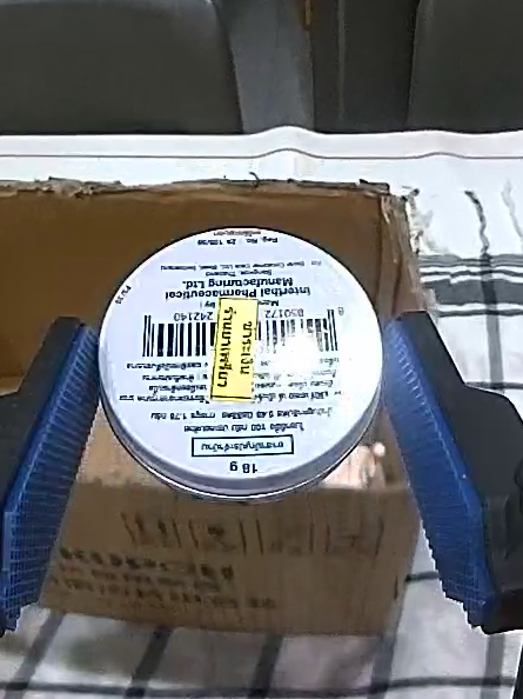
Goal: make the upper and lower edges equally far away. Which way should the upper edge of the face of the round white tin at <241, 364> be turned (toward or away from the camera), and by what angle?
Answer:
Turn it toward the camera by 16°.
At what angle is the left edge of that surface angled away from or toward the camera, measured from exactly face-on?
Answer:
Away from the camera by 1°.
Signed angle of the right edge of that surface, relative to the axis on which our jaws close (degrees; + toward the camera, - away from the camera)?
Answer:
2
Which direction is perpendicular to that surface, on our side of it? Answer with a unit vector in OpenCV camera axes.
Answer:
[0.01, -0.30, -0.95]
